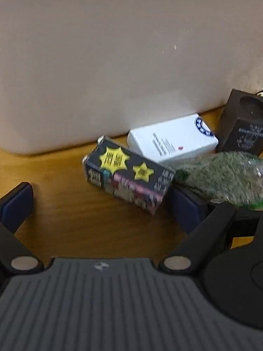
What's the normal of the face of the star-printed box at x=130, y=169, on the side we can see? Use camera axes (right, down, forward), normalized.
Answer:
x=0.11, y=-0.52, z=-0.85
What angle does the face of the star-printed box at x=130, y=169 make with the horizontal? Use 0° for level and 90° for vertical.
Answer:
1°
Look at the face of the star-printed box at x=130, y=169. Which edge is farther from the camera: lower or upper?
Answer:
Upper
